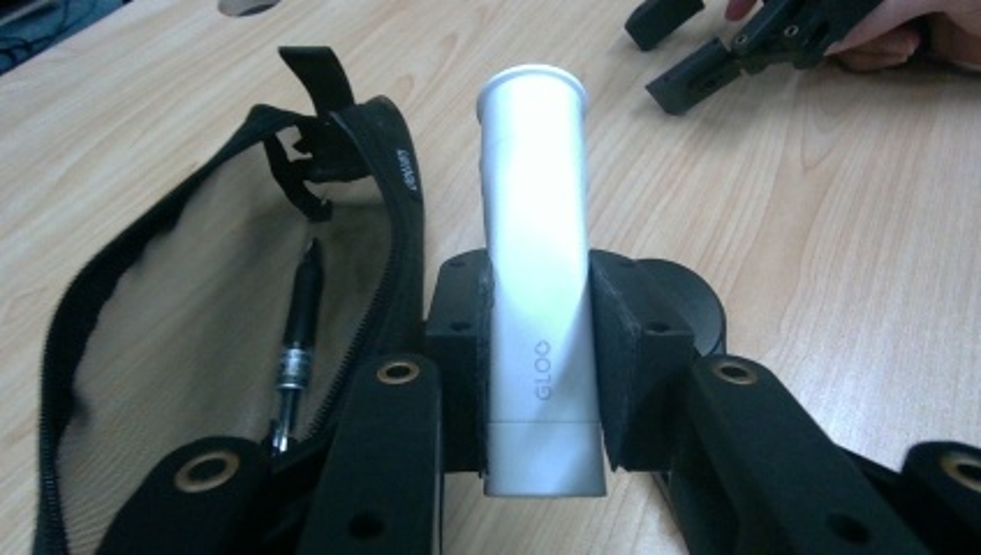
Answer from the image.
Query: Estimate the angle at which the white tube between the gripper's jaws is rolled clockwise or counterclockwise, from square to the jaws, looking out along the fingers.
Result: 1° counterclockwise.
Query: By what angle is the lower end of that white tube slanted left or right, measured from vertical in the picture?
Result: 3° right.
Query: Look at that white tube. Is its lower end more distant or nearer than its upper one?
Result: Nearer.
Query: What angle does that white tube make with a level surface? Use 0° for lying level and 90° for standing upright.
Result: 10°.
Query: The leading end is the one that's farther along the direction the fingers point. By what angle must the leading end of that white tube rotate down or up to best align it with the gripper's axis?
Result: Turn it 50° down.
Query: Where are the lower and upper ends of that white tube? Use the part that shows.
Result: x=549, y=496 and x=526, y=65
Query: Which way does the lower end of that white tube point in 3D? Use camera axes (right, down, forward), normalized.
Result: x=0.01, y=0.92, z=-0.39
